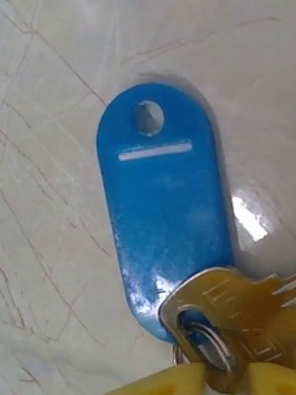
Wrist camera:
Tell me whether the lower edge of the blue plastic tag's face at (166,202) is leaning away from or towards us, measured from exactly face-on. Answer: Away.
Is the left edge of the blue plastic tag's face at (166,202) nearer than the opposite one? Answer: No.
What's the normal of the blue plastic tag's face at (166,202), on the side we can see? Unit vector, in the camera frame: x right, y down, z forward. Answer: (-0.45, 0.17, -0.87)
